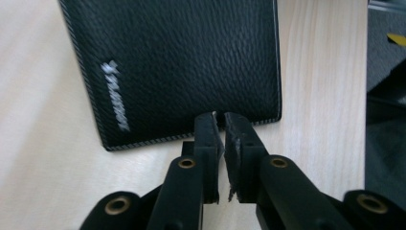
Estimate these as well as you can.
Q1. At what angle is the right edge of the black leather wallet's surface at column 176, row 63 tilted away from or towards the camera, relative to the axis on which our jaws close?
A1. away by 5 degrees

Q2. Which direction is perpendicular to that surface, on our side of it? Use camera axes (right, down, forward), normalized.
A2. (0.09, 0.14, -0.99)

